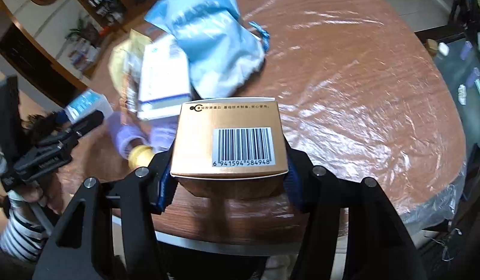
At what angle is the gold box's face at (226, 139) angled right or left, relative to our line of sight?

left by 4°

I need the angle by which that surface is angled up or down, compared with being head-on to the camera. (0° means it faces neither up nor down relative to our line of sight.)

up by 28°

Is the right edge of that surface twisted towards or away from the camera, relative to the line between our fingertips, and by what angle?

towards the camera by 3°

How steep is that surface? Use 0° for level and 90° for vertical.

21°

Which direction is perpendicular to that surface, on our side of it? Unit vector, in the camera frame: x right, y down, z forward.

[-0.01, -0.47, -0.88]

